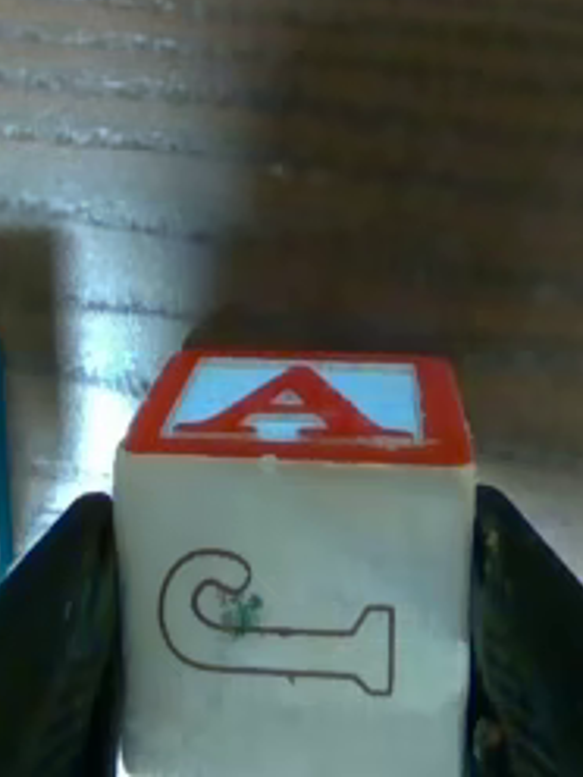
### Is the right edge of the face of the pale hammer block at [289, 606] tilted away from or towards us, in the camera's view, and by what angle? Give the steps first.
Normal (right, down, forward): x=-0.04, y=0.20, z=-0.98
Result: 2° towards us

